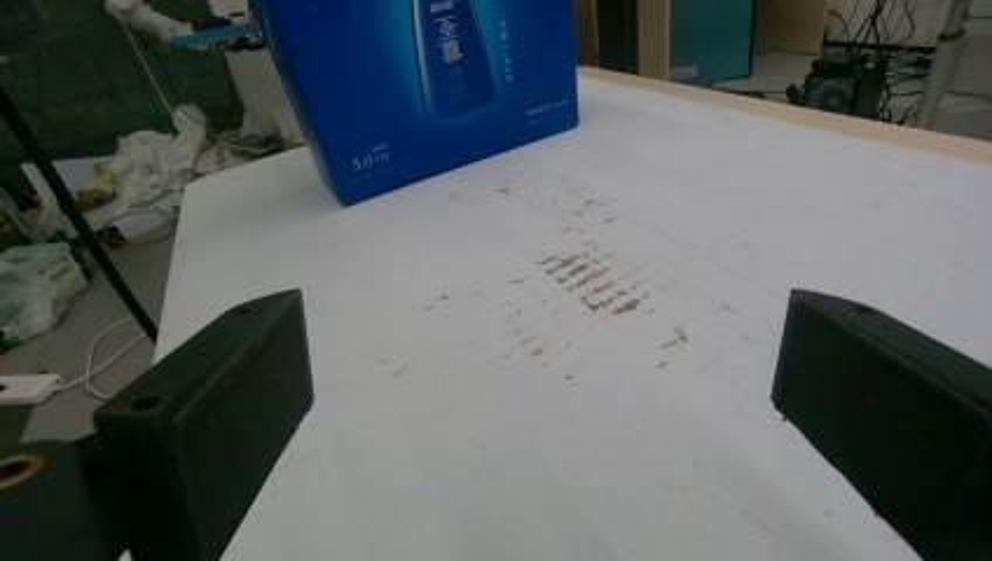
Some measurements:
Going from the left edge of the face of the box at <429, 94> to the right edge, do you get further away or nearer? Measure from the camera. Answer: Further away
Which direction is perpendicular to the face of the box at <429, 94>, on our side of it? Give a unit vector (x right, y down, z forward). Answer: x=0.45, y=0.43, z=-0.78
